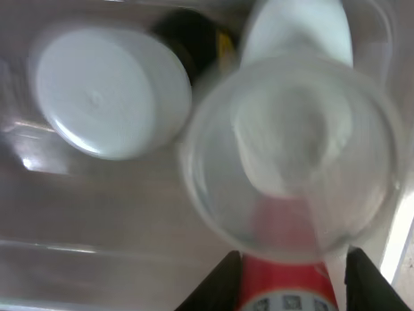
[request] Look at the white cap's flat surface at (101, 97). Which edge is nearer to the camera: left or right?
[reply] Right.
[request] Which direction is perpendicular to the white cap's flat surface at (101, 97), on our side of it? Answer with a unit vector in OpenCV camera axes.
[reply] [-0.26, 0.26, -0.93]
